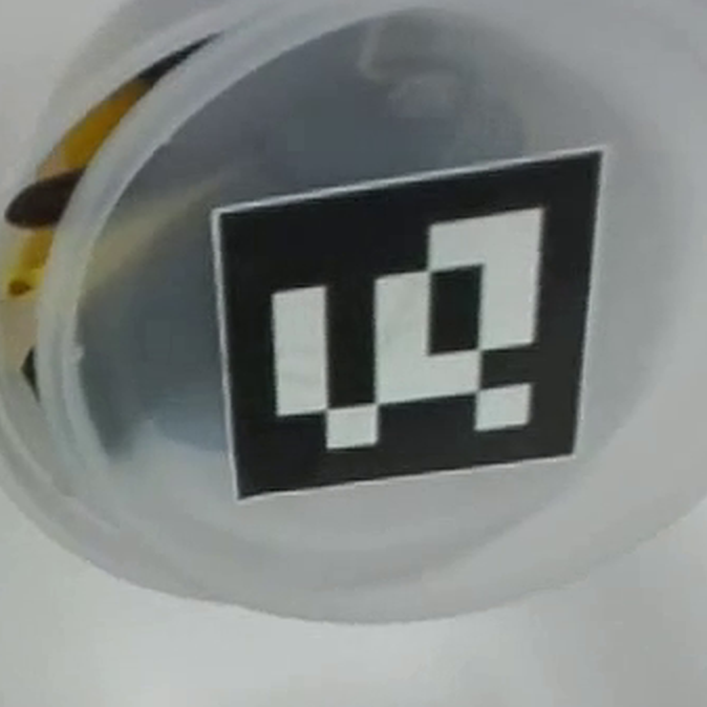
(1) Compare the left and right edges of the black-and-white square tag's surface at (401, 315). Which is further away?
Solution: Right
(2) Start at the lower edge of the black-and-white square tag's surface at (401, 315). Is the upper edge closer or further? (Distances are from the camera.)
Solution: Closer
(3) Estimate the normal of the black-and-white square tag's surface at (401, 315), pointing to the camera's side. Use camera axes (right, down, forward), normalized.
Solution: x=0.20, y=0.48, z=-0.85
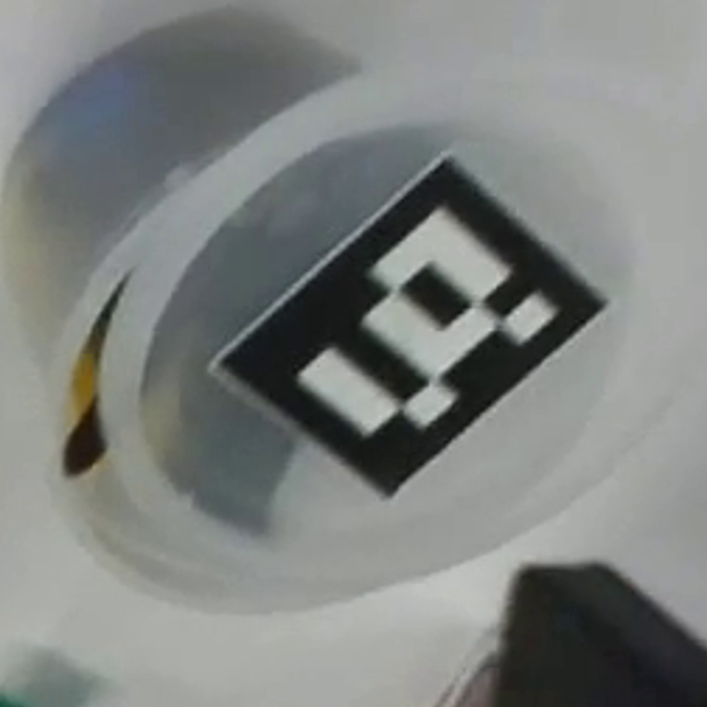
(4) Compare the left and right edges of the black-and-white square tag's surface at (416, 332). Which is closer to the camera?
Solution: Left
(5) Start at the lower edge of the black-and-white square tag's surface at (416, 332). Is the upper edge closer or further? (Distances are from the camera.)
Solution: Closer
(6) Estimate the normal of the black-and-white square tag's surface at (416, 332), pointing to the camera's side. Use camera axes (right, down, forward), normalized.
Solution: x=0.42, y=0.54, z=-0.73
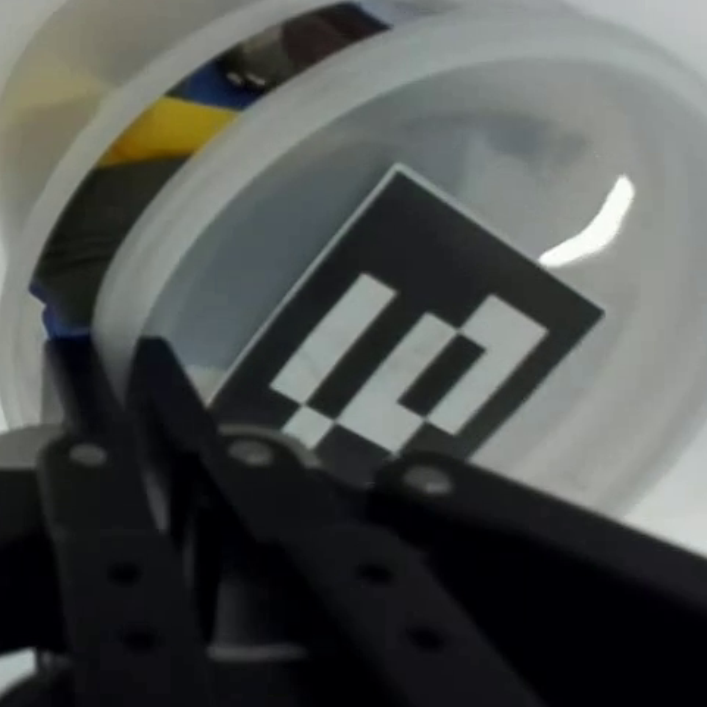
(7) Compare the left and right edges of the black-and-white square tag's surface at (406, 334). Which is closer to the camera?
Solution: Left
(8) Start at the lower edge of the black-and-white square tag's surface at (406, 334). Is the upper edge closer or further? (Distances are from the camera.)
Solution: Closer
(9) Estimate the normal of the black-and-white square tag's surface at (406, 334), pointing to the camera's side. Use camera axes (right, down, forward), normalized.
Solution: x=0.44, y=0.51, z=-0.74
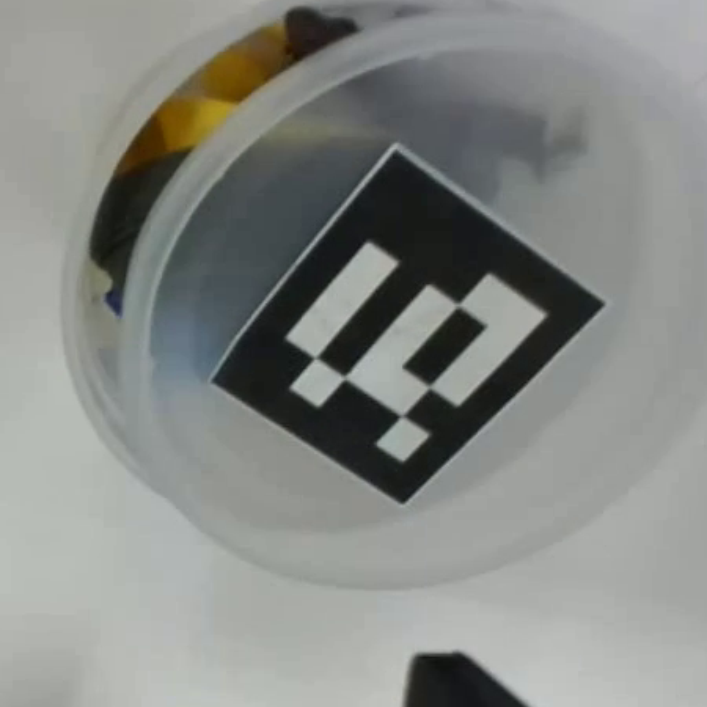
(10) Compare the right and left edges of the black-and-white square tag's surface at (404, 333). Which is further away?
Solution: Right
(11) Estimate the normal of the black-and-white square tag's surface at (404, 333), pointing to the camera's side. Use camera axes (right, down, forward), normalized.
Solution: x=0.30, y=0.35, z=-0.89
